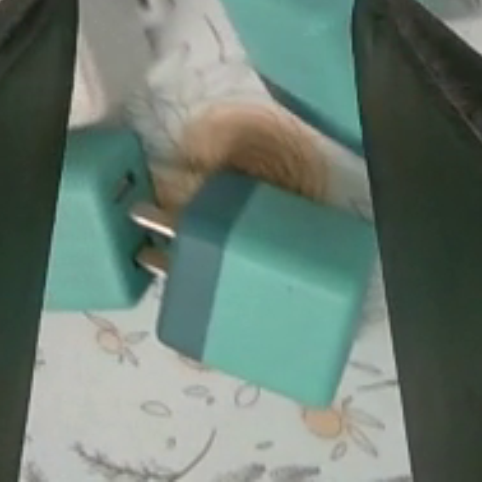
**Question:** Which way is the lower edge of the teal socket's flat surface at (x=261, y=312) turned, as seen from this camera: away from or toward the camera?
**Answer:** Away.

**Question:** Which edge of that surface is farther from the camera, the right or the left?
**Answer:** Left.

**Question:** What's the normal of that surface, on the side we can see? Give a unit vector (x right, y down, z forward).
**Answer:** x=-0.38, y=0.53, z=-0.76

